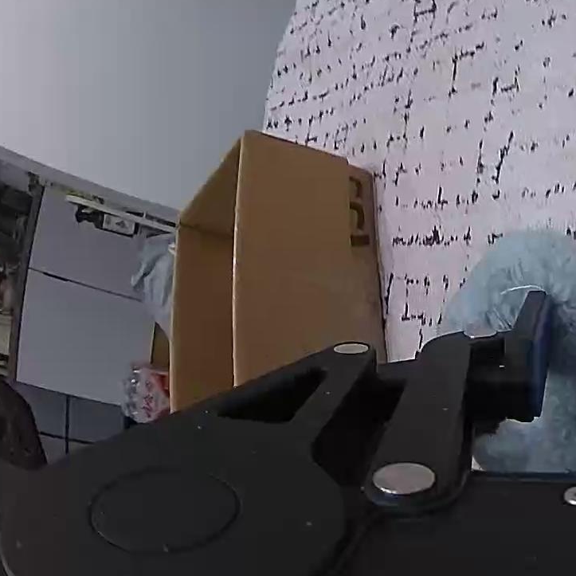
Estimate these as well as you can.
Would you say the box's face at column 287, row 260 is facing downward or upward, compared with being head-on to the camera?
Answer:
up
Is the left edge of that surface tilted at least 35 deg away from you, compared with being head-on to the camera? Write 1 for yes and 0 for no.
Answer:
0
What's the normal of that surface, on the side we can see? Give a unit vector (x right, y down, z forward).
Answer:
[0.37, -0.31, -0.87]
